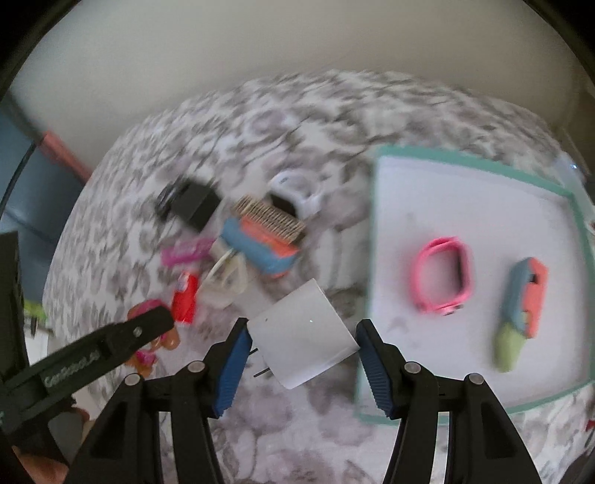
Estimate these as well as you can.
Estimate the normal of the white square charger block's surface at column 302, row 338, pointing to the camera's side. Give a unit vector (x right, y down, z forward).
(-0.17, -0.29, -0.94)
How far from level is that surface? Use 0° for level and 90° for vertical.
10°
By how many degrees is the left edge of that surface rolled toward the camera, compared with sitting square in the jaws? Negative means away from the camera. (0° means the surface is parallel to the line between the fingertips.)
-9
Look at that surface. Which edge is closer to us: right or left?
right
